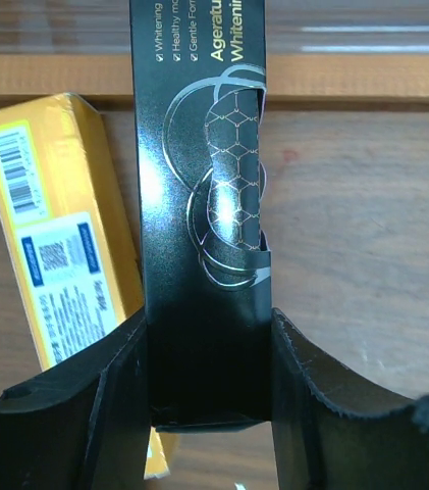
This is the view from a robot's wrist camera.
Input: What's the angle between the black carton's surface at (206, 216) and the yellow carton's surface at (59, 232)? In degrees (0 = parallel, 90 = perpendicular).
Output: 3 degrees
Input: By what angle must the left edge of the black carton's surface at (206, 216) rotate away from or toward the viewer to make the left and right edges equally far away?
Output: turn it toward the viewer by 2 degrees
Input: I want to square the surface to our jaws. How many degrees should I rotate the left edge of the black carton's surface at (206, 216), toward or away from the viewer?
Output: turn it away from the viewer by 1 degree
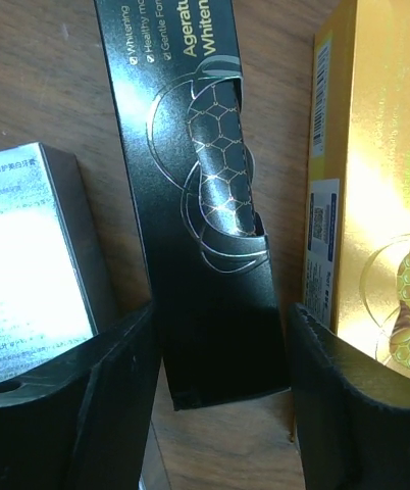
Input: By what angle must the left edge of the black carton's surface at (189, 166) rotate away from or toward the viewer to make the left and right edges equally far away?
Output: turn it toward the viewer by 3 degrees
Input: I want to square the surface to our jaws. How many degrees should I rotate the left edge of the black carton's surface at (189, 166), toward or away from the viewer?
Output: turn it away from the viewer by 4 degrees
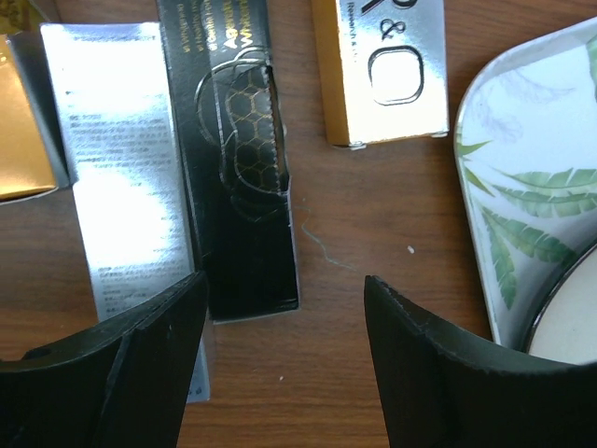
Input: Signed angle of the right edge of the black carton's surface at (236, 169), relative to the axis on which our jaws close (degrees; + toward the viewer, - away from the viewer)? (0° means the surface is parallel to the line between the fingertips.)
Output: -1
